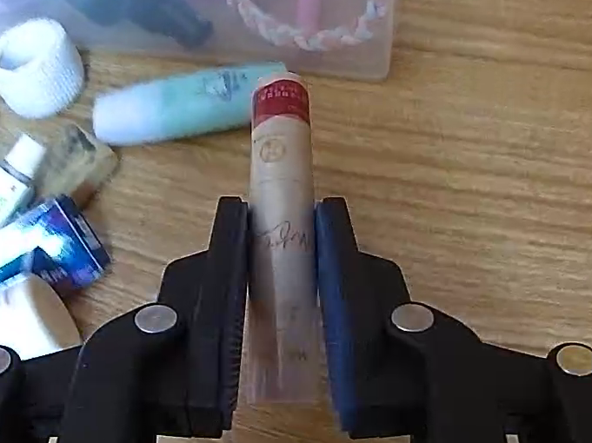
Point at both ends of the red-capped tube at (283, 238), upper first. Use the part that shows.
(281, 73) and (285, 402)
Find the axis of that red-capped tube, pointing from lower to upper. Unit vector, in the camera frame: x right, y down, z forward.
[-0.02, -0.93, 0.36]
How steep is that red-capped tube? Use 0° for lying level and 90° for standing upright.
6 degrees
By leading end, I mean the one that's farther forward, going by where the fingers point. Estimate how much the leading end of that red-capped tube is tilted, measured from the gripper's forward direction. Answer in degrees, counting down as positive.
-39
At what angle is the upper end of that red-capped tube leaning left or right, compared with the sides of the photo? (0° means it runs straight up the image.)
left by 1 degree
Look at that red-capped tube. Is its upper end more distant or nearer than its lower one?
more distant
